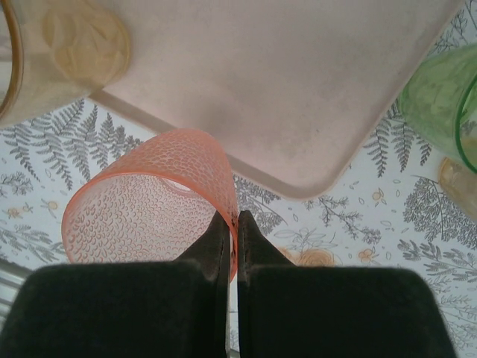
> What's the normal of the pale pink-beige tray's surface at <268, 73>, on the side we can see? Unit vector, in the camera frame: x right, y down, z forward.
x=-0.03, y=0.36, z=-0.93
